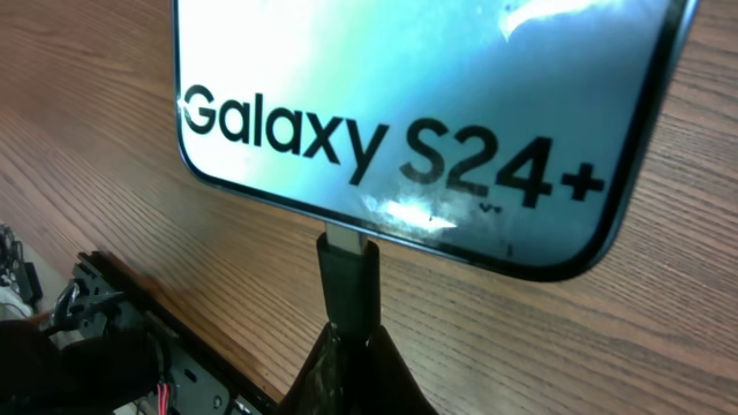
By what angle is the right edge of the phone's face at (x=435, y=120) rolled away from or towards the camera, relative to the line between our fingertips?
23° towards
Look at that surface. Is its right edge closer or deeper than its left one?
closer
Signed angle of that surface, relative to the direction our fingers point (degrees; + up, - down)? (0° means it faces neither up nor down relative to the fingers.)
11
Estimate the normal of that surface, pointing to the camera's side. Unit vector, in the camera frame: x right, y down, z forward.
[-0.38, 0.22, -0.90]
